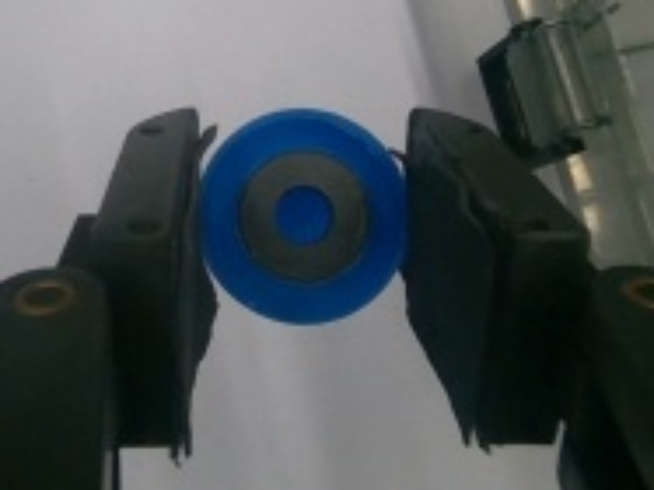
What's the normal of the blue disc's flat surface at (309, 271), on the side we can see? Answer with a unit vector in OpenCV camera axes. x=0.20, y=0.19, z=-0.96
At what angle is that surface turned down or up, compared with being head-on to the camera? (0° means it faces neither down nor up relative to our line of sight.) Down by 13 deg.
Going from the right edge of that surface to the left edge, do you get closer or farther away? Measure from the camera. Closer.
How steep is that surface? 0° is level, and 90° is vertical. 15 deg.
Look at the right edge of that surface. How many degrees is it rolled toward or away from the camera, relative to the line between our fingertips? Away by 5 deg.
